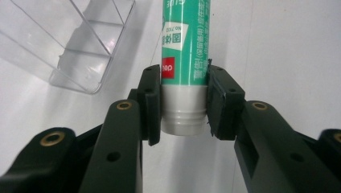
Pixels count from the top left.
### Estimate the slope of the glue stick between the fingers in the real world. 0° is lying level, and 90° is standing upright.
26 degrees

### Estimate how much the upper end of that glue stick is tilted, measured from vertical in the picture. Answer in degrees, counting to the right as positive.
1

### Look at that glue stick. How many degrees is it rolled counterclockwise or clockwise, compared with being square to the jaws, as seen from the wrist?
CW by 1 degree

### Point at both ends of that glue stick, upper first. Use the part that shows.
(185,0) and (183,135)

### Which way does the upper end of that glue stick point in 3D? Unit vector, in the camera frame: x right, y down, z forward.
x=0.01, y=-0.99, z=-0.11

